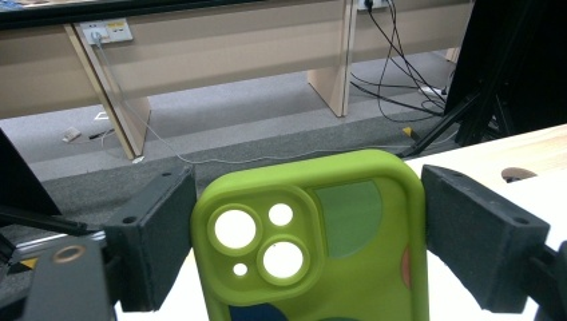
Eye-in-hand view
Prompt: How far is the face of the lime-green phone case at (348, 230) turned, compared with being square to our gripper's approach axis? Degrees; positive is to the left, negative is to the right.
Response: -2

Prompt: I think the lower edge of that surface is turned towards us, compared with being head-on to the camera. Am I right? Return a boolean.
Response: false

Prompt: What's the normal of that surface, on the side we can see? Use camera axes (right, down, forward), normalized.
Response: x=0.03, y=0.16, z=-0.99

